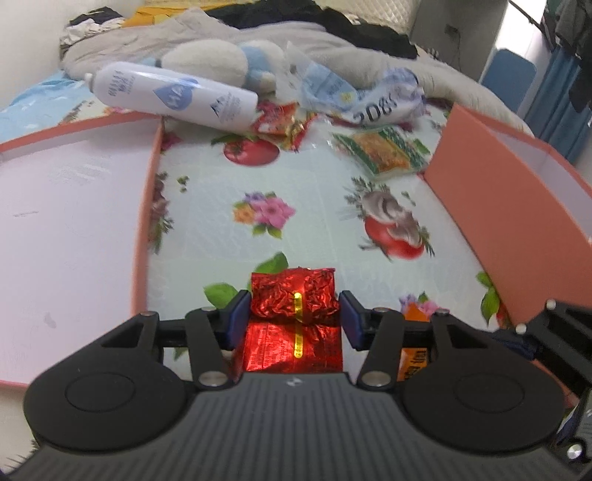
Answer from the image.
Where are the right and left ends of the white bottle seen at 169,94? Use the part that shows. 255,118 and 84,79
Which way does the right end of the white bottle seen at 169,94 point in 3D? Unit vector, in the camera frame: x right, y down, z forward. x=0.89, y=0.18, z=0.42
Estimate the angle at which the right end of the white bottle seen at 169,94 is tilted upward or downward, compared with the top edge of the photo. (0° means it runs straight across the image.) Down by 13°.
